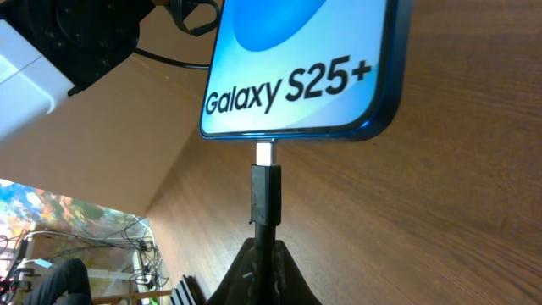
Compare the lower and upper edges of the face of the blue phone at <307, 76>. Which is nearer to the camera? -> Lower.
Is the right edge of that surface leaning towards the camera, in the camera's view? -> Yep.
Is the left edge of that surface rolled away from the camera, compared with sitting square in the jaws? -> Yep.
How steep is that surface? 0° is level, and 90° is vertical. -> 9 degrees.
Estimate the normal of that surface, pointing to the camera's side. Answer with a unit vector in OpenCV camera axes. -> x=-0.65, y=-0.26, z=-0.72
